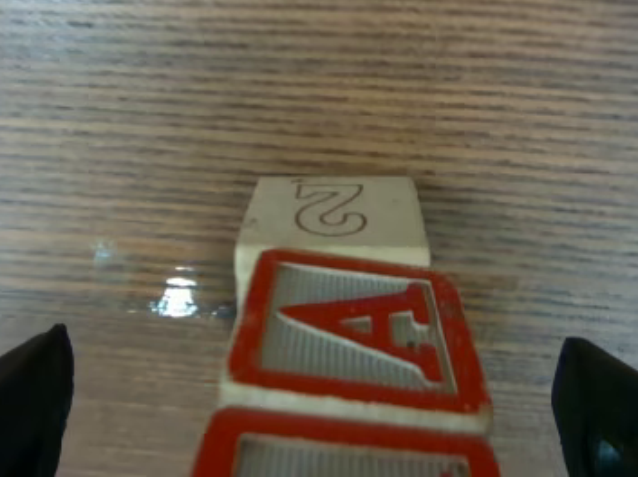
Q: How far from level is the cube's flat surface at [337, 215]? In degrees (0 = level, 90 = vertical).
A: 89°.
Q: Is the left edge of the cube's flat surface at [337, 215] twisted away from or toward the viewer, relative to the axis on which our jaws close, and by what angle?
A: 1° away from the viewer.
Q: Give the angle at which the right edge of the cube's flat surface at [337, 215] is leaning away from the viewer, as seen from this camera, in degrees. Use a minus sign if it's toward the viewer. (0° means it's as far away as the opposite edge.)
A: 0
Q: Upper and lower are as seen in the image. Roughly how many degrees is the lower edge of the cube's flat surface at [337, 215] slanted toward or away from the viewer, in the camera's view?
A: 63° toward the viewer.
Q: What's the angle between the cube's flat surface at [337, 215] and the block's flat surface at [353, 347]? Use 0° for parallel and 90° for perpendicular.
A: 3°.
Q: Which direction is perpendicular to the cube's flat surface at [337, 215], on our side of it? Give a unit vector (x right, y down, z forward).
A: [-0.01, -0.87, -0.49]
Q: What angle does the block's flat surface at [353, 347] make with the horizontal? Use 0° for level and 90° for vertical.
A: 88°.
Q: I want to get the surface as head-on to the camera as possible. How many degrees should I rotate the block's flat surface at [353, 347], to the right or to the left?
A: Turn it 6° to the left.
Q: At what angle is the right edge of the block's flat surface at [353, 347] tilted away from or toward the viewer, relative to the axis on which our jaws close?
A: 2° away from the viewer.
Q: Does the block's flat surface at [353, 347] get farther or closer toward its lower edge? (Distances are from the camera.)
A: Closer.
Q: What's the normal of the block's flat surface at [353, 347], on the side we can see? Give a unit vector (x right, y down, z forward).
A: [0.04, -0.87, -0.50]
